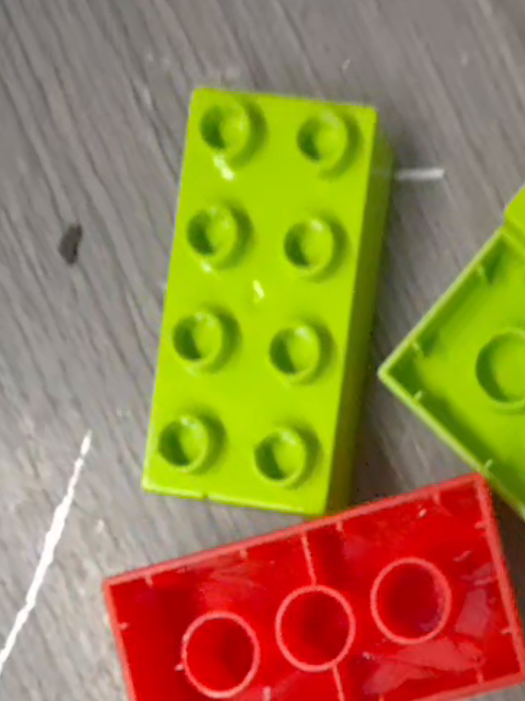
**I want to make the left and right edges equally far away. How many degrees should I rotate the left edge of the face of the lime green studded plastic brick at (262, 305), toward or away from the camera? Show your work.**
Normal (right, down, forward): x=-0.27, y=-0.22, z=-0.94
Result: Turn it toward the camera by 16°

